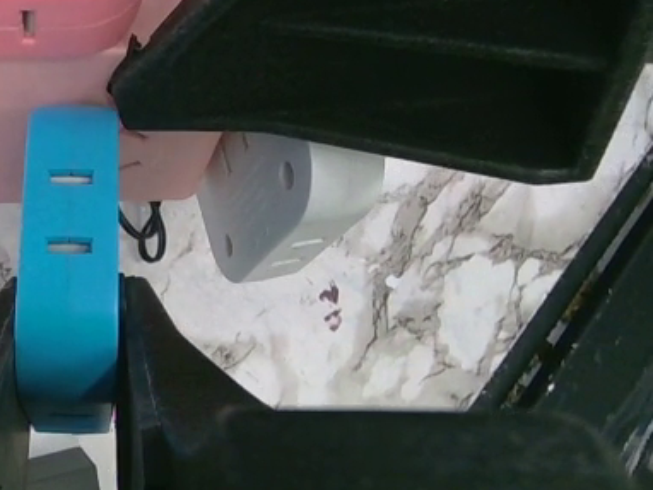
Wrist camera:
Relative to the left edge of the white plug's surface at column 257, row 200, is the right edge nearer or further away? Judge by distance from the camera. Nearer.
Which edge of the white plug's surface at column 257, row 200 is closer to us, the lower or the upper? Upper.
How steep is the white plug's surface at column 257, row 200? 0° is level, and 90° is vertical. 90°.
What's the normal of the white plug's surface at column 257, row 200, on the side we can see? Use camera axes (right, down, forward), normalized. [-0.82, 0.18, -0.55]
